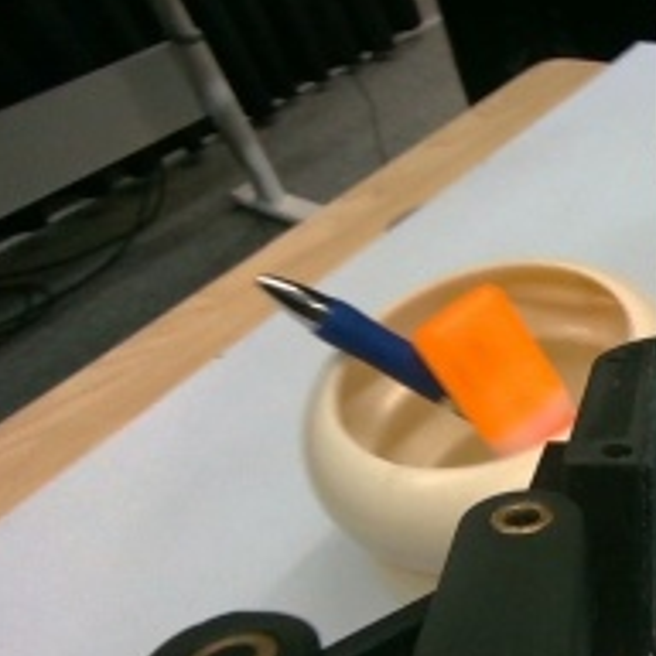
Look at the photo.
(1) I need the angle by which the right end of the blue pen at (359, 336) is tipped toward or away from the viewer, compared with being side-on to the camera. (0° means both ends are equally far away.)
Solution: Away by 5 degrees.
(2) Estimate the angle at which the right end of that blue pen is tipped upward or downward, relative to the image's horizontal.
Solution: Down by 32 degrees.
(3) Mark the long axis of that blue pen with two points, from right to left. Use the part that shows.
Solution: (449, 392) and (261, 274)
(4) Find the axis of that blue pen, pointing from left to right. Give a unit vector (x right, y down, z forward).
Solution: (0.83, 0.56, 0.04)
